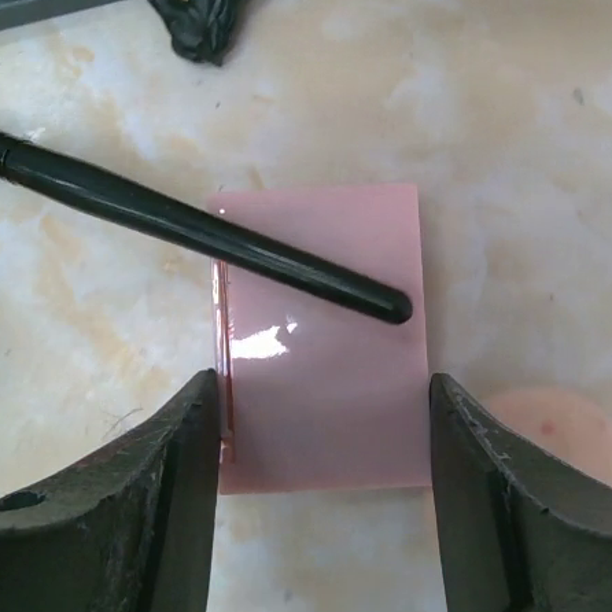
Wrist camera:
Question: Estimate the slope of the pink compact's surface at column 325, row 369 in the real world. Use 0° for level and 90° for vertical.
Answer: 3°

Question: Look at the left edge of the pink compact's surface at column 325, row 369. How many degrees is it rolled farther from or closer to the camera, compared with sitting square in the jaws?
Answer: 1° closer

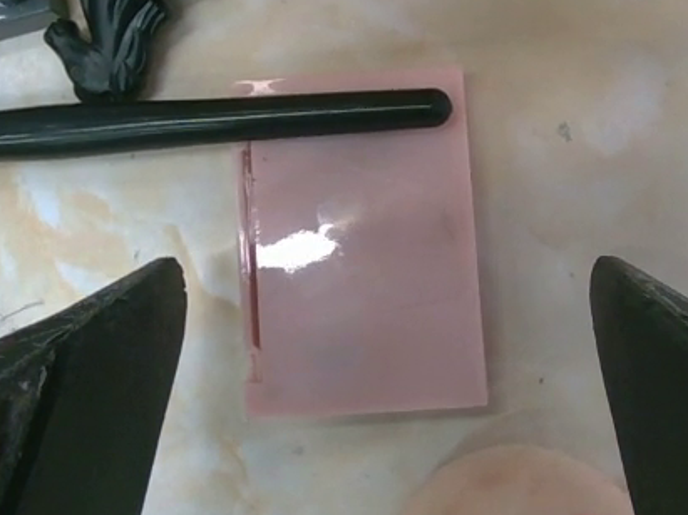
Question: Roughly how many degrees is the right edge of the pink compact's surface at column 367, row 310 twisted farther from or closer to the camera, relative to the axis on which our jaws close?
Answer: 3° farther

